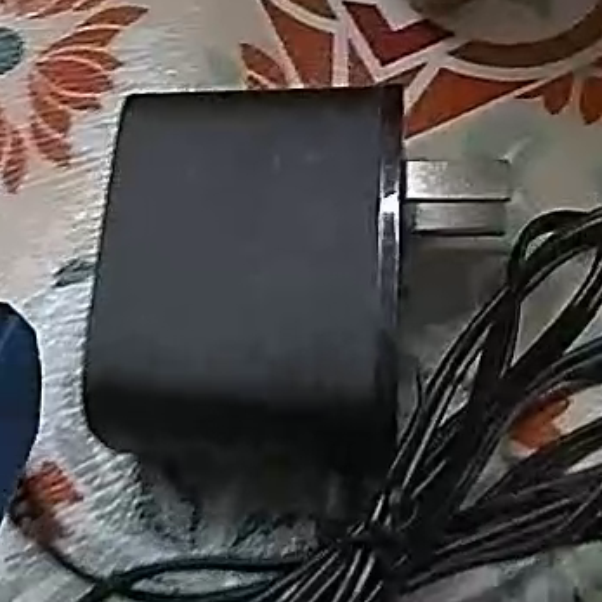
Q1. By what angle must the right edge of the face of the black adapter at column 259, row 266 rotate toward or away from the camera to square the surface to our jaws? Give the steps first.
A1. Normal (right, down, forward): [-0.13, -0.35, -0.93]
Line between the fingertips: [1.00, 0.01, -0.02]
Result: turn it away from the camera by 7 degrees

